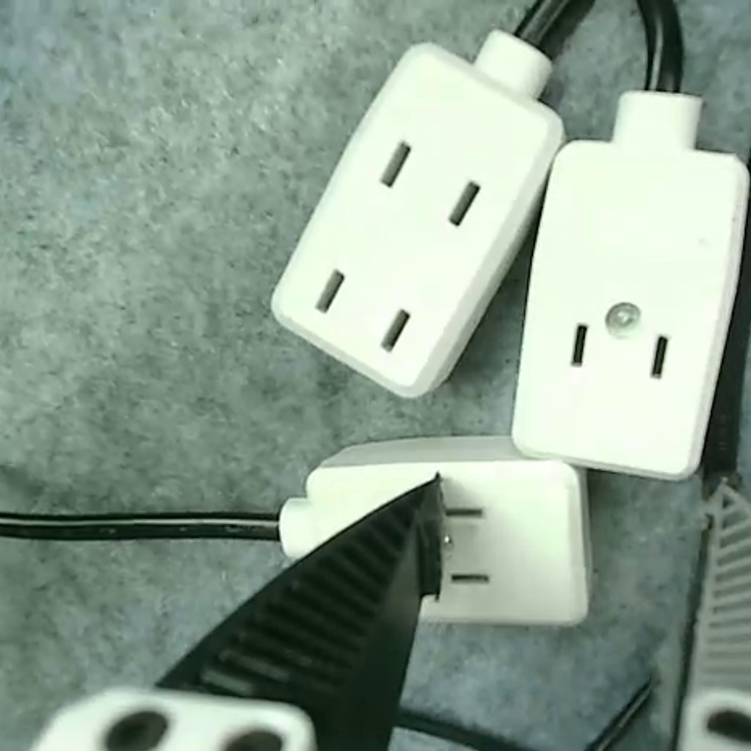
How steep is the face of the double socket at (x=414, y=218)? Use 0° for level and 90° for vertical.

5°

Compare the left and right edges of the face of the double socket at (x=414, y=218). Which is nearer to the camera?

the right edge

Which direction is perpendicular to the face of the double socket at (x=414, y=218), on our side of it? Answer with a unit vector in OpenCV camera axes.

x=-0.27, y=0.20, z=-0.94

